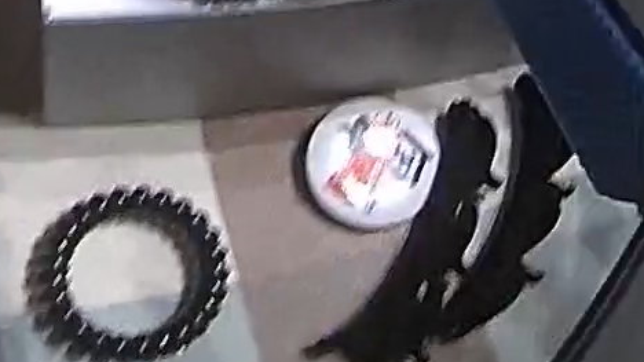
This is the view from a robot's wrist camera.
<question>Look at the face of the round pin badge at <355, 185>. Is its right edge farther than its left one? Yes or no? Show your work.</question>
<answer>Normal (right, down, forward): (0.31, -0.26, -0.91)
Result: yes</answer>
